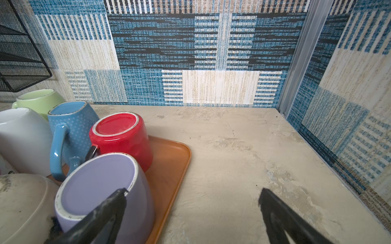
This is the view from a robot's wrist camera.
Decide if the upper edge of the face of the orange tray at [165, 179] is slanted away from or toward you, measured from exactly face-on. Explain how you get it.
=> Normal (right, down, forward): (0.00, -0.83, -0.55)
Result: Away from me
